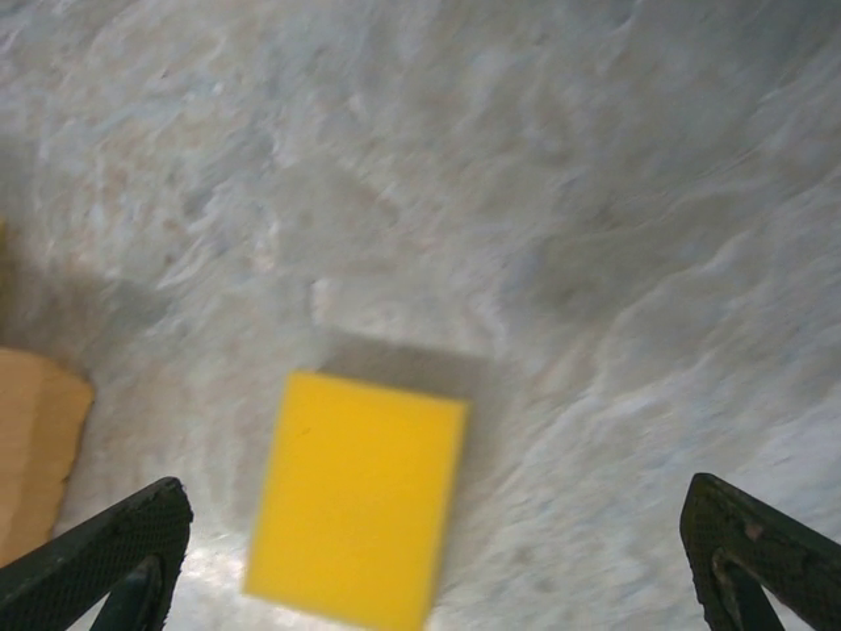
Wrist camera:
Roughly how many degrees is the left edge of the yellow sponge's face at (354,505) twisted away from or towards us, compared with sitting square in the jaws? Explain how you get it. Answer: Normal (right, down, forward): x=-0.18, y=-0.13, z=-0.98
Line between the fingertips: x=1.00, y=-0.01, z=-0.03
Result: 9 deg away from us.
